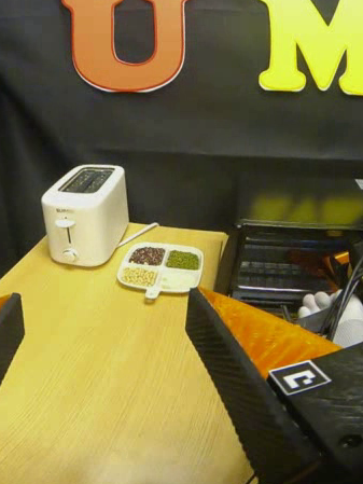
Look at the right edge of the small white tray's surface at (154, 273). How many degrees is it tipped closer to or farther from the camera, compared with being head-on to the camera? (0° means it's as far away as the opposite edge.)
farther by 4°
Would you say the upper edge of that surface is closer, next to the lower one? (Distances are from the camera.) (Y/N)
N
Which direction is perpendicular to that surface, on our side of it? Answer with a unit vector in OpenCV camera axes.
x=0.08, y=-0.82, z=-0.57
